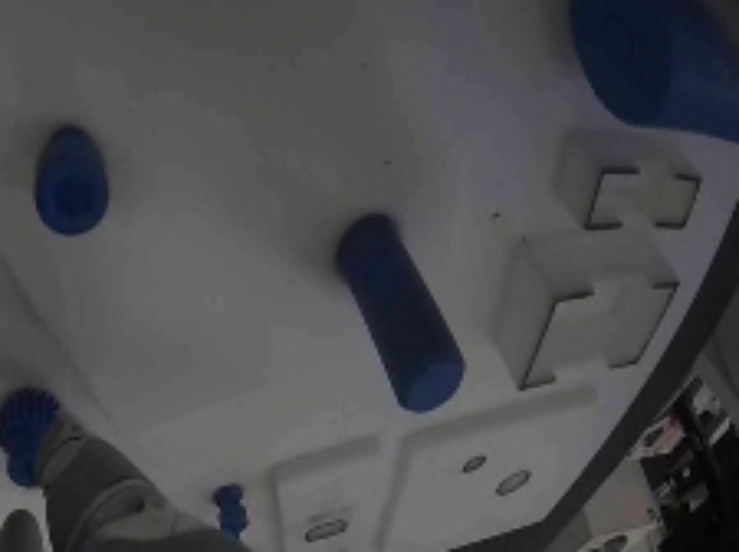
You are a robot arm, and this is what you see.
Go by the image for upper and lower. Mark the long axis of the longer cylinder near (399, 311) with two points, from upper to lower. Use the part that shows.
(352, 221) and (439, 405)
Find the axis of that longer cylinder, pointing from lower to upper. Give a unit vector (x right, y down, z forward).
[-0.40, -0.67, 0.62]
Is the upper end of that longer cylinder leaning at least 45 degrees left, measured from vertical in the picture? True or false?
false
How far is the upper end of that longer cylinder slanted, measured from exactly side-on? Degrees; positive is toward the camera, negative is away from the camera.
-35
